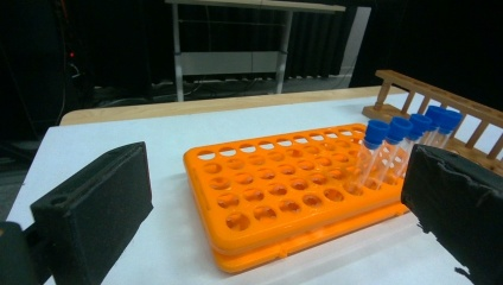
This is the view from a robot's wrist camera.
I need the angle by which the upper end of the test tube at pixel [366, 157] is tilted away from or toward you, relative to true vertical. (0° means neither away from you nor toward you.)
4 deg toward
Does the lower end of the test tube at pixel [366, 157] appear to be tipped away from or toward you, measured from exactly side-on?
away
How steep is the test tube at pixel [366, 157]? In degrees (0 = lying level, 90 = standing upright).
86 deg
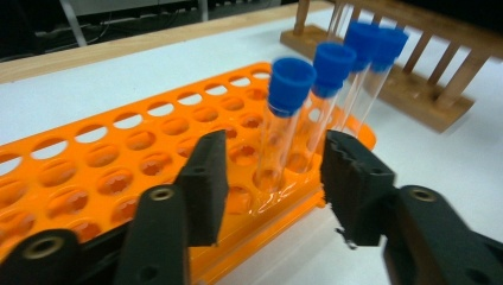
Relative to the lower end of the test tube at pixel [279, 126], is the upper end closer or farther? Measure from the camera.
closer
